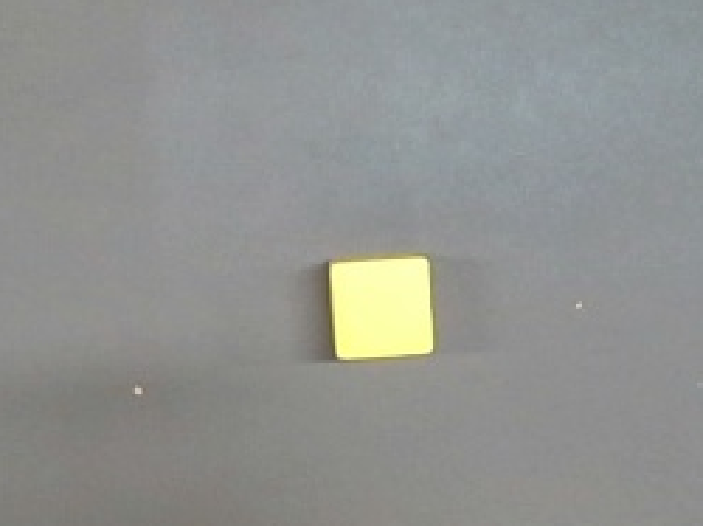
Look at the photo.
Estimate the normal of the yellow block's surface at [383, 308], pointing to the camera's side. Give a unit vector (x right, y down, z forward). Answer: [-0.03, -0.02, -1.00]
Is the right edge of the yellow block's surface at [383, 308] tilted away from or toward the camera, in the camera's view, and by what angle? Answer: 0 deg
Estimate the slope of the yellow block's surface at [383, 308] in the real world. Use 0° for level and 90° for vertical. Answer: 6 deg
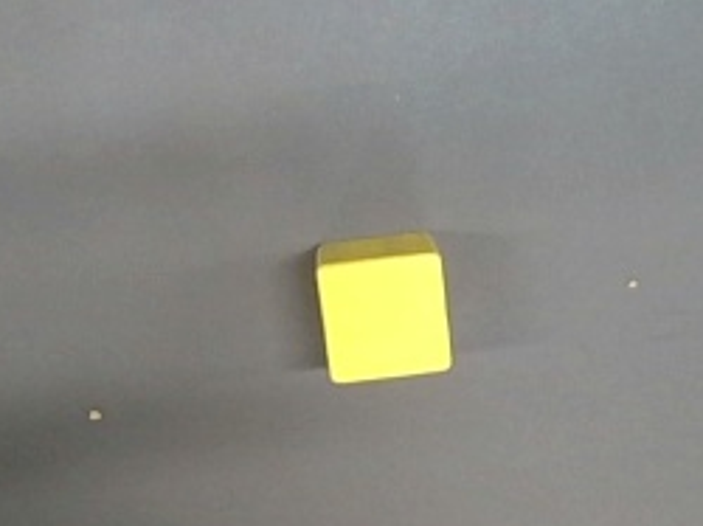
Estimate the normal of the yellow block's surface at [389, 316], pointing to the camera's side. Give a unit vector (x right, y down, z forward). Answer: [-0.03, 0.17, -0.99]
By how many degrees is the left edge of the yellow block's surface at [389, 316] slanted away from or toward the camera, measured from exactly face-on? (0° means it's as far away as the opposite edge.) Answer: 0 deg
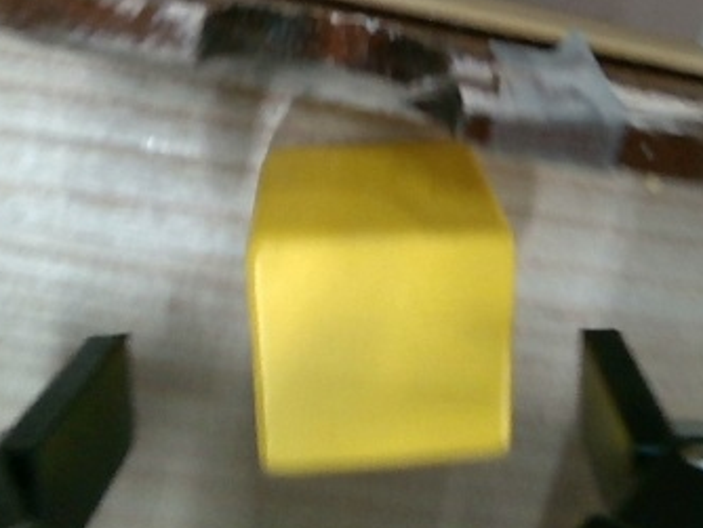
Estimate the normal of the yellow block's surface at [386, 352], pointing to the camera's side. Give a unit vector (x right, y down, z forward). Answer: [0.03, 0.45, -0.89]
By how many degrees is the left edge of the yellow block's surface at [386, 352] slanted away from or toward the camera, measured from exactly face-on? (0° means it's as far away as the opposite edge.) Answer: Toward by 5 deg
